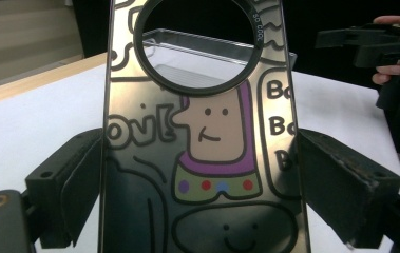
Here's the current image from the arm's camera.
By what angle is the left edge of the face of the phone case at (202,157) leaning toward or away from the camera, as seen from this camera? Toward the camera by 6 degrees.
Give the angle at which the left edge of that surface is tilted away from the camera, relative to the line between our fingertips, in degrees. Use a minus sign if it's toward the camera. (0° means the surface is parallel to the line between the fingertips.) 0
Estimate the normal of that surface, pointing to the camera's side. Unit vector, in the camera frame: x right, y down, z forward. (0.10, -0.19, -0.98)
